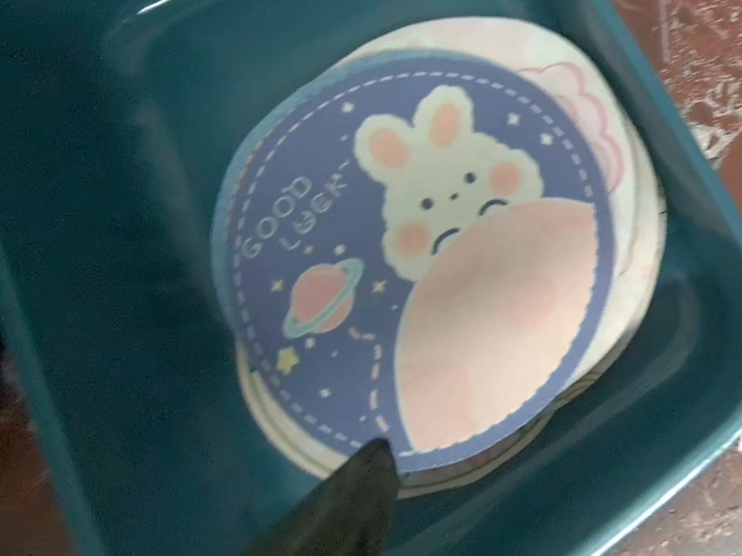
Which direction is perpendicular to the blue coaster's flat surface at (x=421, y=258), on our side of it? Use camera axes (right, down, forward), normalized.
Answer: [-0.42, -0.04, -0.91]
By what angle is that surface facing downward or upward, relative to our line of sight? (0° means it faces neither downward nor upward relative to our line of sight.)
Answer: 4° up
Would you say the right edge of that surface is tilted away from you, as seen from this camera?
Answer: no
